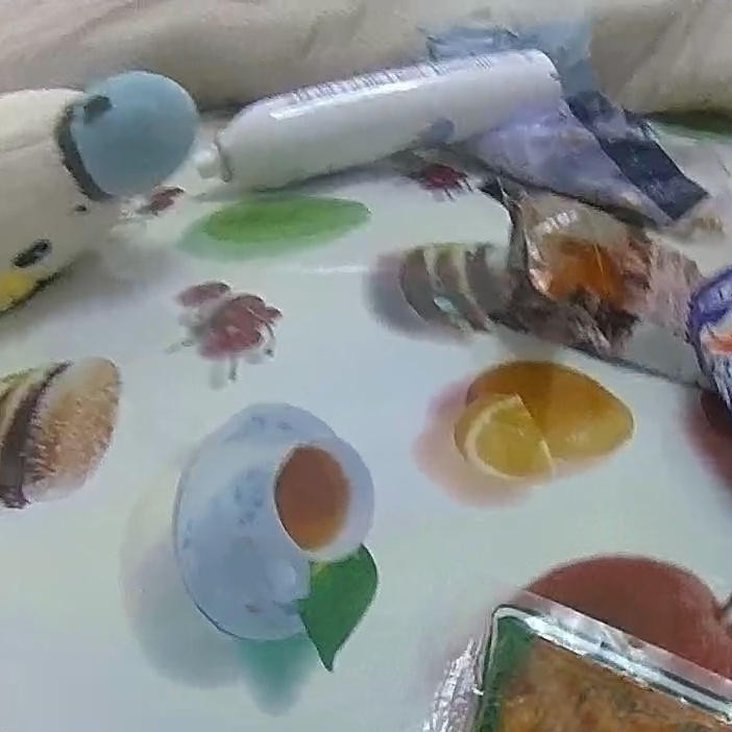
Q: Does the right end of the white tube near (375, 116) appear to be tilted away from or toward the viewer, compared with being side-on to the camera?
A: away from the viewer
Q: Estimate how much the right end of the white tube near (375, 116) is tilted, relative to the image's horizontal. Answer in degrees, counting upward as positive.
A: 16
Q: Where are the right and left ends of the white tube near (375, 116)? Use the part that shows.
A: (559, 75) and (198, 177)
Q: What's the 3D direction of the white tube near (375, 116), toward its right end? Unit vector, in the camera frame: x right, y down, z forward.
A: (0.92, -0.36, 0.16)
